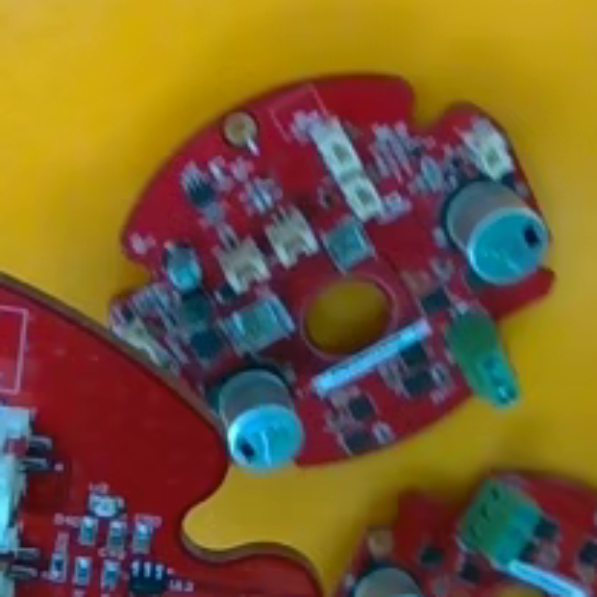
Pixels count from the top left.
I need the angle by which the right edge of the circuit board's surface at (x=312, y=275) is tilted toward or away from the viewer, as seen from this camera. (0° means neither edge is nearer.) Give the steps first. Normal (right, down, forward): [0.21, 0.47, -0.86]
Result: 14 degrees away
